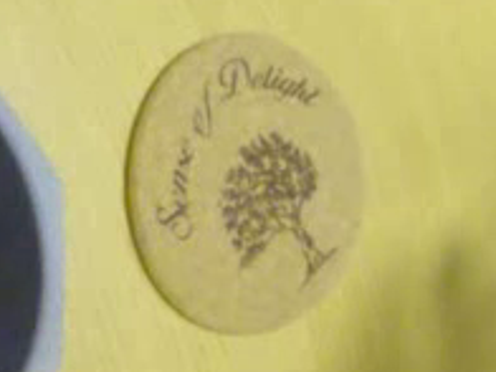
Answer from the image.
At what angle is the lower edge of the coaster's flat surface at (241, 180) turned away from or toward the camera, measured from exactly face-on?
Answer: 4° toward the camera
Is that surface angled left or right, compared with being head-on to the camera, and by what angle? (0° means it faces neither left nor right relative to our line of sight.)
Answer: 39° right
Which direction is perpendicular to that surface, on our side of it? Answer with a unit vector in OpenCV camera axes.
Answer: x=0.64, y=-0.05, z=-0.77
